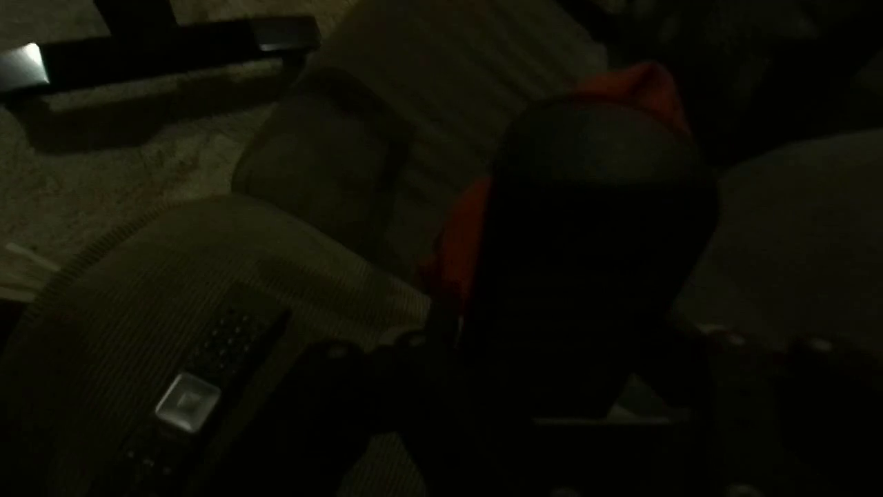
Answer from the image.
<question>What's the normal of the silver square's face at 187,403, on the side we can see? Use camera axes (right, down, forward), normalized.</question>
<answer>x=0.19, y=-0.38, z=-0.91</answer>
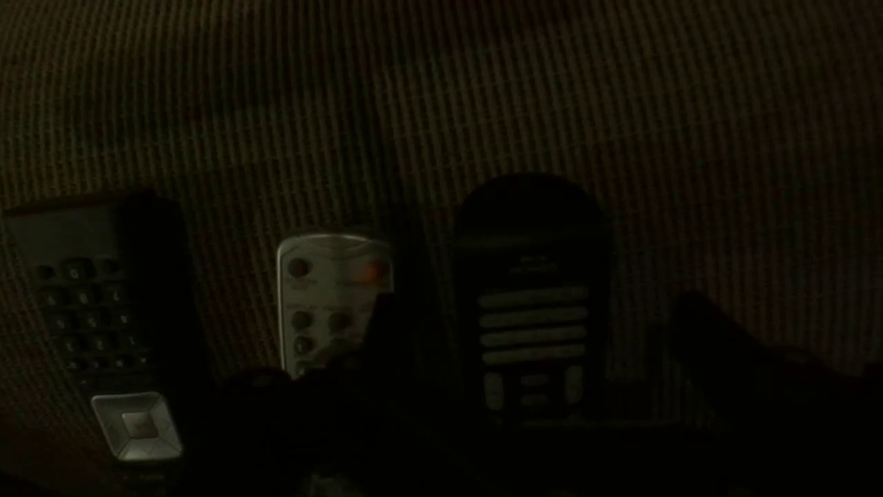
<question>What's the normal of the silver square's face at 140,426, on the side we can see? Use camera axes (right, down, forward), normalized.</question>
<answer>x=-0.05, y=0.36, z=-0.93</answer>
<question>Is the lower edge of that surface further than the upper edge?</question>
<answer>yes</answer>
